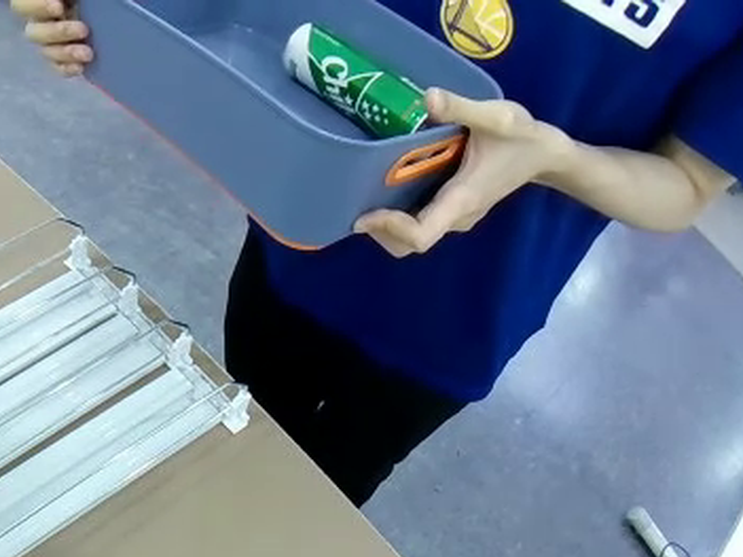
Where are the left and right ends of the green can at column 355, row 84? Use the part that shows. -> column 287, row 43 and column 422, row 129
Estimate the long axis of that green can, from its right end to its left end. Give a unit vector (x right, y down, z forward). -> (-0.70, -0.61, 0.38)
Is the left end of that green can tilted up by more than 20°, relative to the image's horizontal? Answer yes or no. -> yes
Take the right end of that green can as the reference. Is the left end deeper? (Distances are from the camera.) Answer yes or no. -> yes
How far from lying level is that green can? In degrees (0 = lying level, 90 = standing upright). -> 4°
